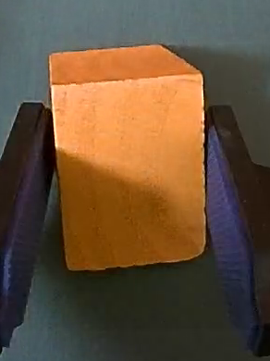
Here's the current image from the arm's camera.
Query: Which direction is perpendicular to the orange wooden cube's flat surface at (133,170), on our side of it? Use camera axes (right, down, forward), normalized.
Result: x=0.16, y=0.38, z=-0.91
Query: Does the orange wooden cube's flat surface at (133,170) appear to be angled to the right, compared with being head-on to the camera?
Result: Yes.
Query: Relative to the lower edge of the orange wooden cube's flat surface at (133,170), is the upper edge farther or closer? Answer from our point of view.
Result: Closer.
